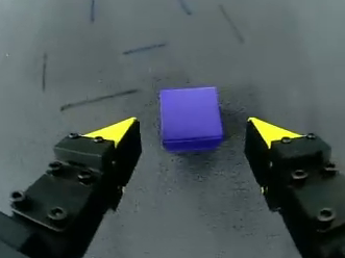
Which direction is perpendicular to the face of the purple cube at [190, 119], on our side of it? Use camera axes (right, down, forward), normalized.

[-0.06, -0.24, -0.97]

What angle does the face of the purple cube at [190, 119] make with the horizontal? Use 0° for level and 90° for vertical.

2°

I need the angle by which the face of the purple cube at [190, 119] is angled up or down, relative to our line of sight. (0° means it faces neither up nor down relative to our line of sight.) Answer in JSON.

{"direction": "up", "degrees": 16}

